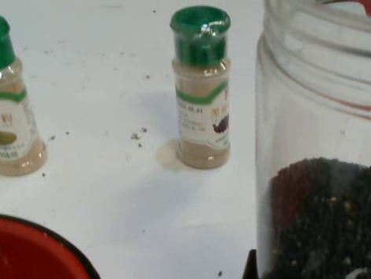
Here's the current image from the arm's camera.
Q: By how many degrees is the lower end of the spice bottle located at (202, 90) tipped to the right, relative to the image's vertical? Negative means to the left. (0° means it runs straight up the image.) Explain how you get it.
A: Ends: lower (203, 168); upper (200, 6)
Result: 1
